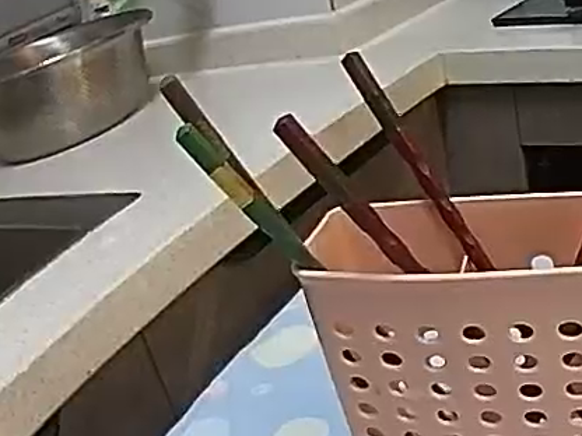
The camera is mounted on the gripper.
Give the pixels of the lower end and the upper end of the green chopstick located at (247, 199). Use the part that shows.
(318, 271) and (179, 125)

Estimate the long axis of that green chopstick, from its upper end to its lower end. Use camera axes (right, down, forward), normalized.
x=0.62, y=0.63, z=0.47

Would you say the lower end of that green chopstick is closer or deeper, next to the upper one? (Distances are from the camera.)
Deeper

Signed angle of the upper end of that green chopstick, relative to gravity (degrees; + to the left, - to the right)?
25

